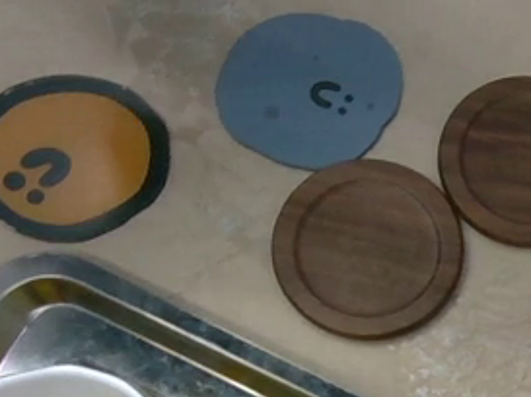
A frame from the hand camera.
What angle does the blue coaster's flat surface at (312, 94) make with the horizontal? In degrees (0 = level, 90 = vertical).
1°.
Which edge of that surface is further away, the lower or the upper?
The upper edge.
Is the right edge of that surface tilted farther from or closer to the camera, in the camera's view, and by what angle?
12° closer to the camera.
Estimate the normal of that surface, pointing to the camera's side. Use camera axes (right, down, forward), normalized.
x=-0.24, y=-0.44, z=-0.86
